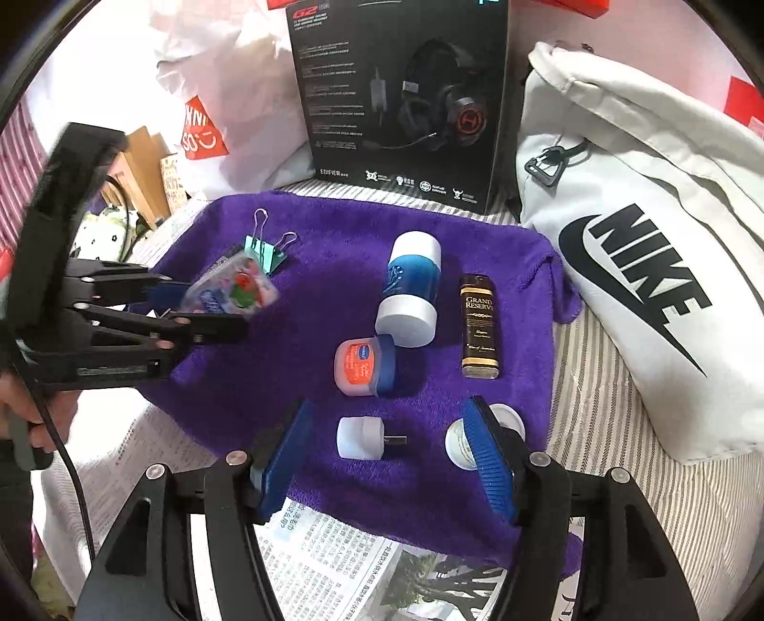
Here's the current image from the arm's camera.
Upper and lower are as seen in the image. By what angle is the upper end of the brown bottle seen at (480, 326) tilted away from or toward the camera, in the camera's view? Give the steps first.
Ends: upper (475, 273); lower (482, 380)
Axis, lower to upper (right, down, forward): [0.13, -0.80, 0.59]
Result: Away by 35 degrees.
